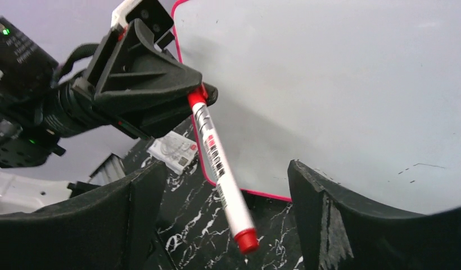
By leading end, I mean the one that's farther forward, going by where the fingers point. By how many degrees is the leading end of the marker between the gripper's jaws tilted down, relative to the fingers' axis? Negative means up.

3

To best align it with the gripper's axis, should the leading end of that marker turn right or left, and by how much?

turn it 19 degrees right

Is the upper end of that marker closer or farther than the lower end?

farther

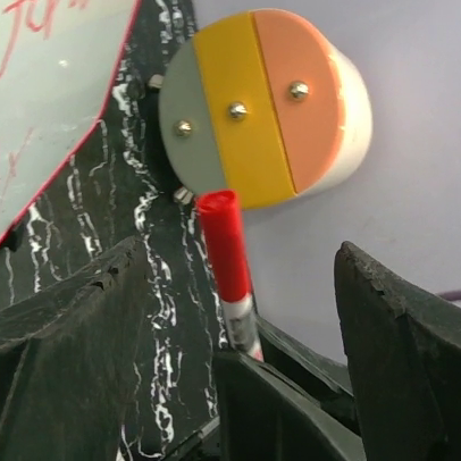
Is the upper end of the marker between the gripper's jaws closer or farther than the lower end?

closer

